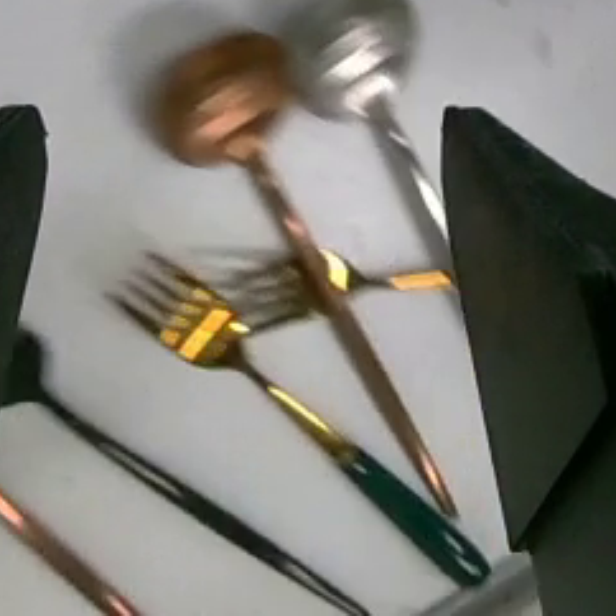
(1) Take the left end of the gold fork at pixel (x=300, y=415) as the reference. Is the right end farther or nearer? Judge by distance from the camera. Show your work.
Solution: Ends: right (x=485, y=577); left (x=134, y=268)
Axis, left to right (right, down, forward): (0.66, 0.59, 0.47)
Result: Farther.
